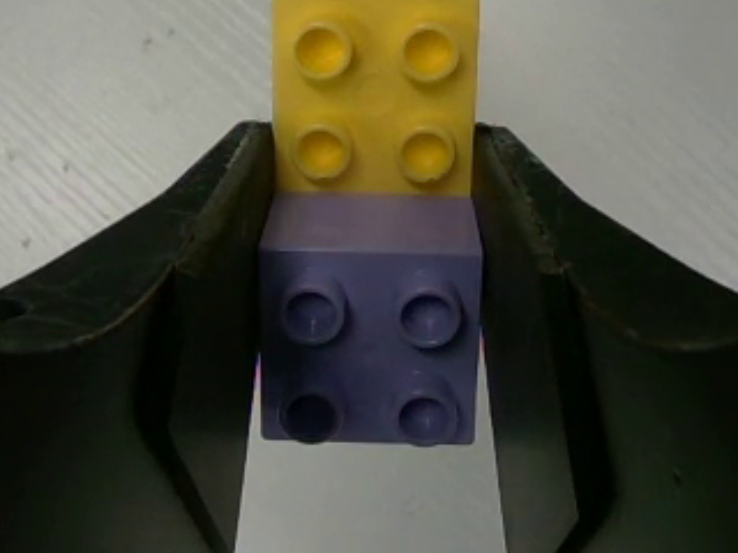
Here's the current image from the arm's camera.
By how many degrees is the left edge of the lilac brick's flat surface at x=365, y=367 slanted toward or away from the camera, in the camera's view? 1° away.
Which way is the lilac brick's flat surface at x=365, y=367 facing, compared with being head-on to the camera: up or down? Down.
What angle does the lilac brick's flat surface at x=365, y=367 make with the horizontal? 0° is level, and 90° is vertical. 15°.
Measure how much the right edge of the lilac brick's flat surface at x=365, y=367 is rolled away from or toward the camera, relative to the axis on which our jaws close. 1° away.
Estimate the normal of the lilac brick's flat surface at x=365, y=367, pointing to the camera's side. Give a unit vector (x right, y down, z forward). x=0.00, y=0.43, z=-0.90
